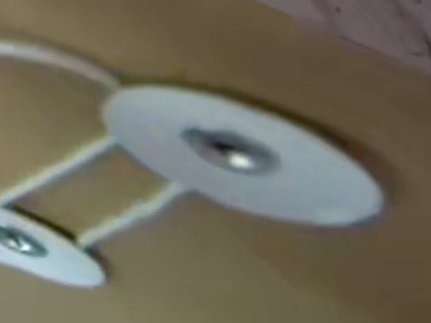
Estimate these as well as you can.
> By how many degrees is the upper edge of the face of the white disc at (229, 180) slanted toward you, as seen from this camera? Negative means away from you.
68
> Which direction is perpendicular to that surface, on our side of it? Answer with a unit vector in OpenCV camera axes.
(-0.07, 0.92, -0.38)
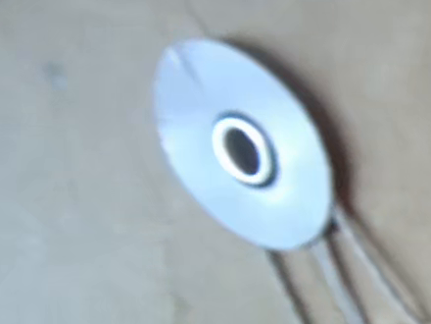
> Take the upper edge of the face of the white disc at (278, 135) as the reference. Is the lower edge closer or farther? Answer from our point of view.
Farther.
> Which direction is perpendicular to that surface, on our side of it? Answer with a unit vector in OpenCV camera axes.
(-0.76, 0.27, -0.59)
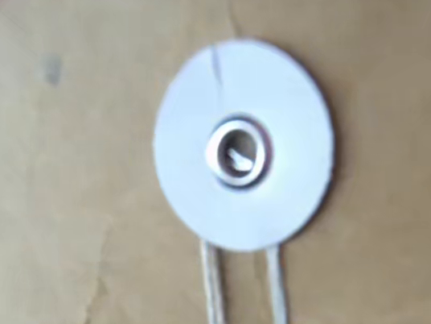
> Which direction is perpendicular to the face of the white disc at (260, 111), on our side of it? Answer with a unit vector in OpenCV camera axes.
(-0.33, 0.13, -0.93)
